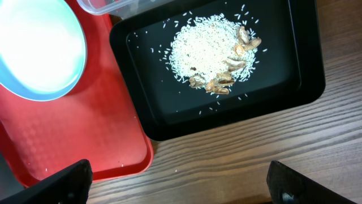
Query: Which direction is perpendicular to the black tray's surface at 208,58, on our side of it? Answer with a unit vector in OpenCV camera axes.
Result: [-0.08, 0.27, -0.96]
